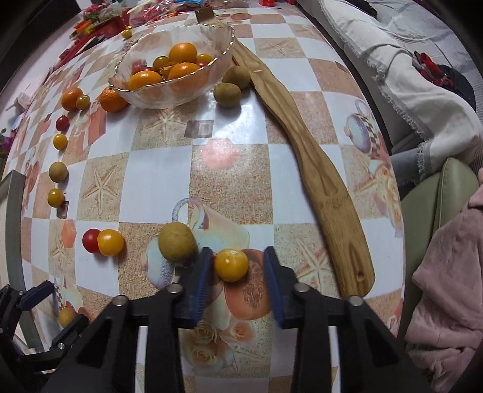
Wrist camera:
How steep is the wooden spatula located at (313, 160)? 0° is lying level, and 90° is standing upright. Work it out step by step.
Ends: upper (232, 40); lower (360, 297)
Axis, lower to upper (right, down, forward): (-0.32, -0.91, 0.26)
Up: (0.01, -0.26, -0.96)
Result: 1°.
